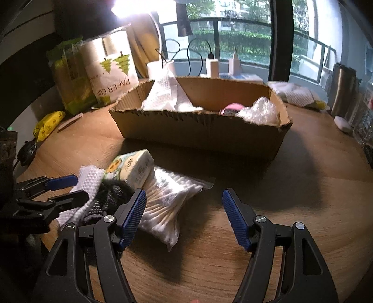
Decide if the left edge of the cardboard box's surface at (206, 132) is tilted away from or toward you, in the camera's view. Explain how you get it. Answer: Normal (right, down, forward): [-0.28, 0.79, -0.54]
Result: away
